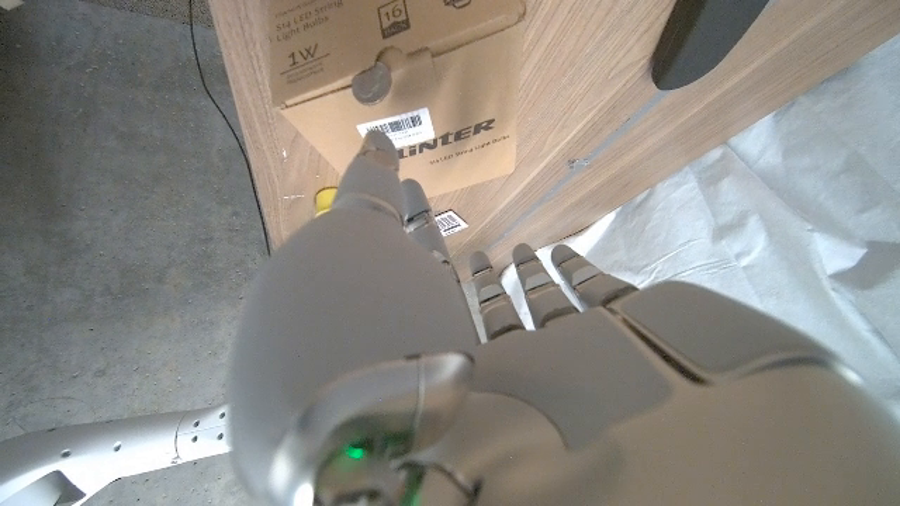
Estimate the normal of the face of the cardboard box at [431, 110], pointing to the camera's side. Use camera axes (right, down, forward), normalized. (0.20, 0.93, -0.31)
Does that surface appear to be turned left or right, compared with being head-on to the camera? Right
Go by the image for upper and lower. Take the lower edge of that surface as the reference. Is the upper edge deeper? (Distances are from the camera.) No
